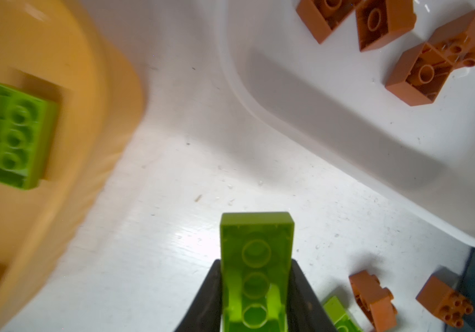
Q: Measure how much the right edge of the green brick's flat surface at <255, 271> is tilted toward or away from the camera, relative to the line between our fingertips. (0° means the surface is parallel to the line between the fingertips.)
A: Away from the camera by 4°
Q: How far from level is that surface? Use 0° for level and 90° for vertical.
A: 2°
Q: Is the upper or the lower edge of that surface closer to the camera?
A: The upper edge
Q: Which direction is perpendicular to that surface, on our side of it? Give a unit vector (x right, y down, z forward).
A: [-0.01, 0.15, -0.99]
